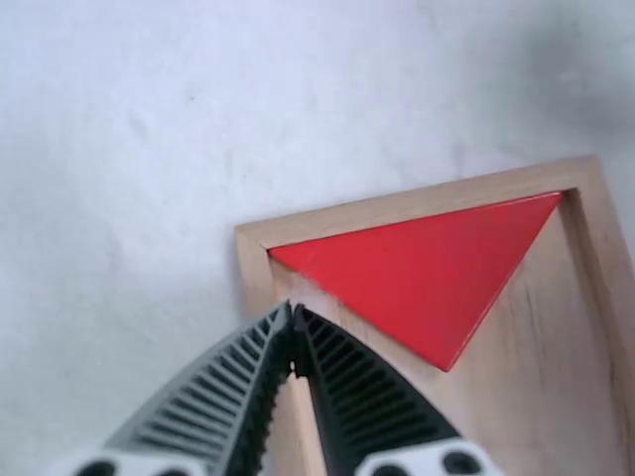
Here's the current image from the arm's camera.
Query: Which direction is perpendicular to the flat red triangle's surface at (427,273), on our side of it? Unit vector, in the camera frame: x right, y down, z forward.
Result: (-0.06, -0.10, -0.99)
